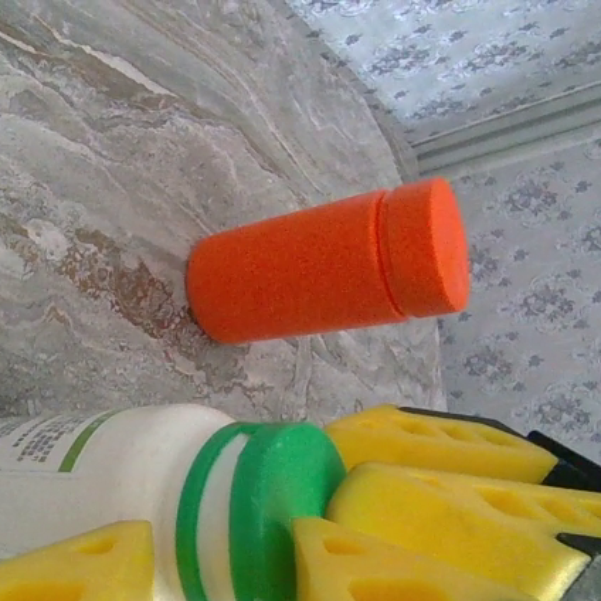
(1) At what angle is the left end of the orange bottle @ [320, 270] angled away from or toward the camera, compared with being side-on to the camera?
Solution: 26° away.
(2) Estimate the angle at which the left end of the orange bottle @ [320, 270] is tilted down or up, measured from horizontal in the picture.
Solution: 12° down.
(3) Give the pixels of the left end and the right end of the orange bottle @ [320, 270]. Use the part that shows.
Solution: [187, 297] and [466, 240]
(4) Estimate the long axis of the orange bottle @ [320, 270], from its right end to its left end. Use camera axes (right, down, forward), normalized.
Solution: (-0.88, 0.15, 0.46)
